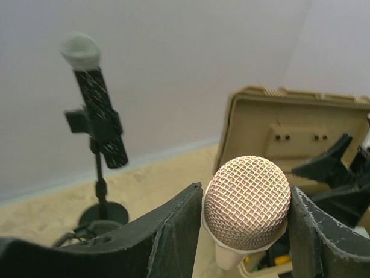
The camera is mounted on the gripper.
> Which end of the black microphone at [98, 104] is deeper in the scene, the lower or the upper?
the lower end
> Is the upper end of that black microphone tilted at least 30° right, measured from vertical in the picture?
nope
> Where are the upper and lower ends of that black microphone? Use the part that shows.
[77, 32] and [116, 168]
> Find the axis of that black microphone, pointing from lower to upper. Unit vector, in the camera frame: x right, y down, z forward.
(-0.11, -0.89, -0.44)
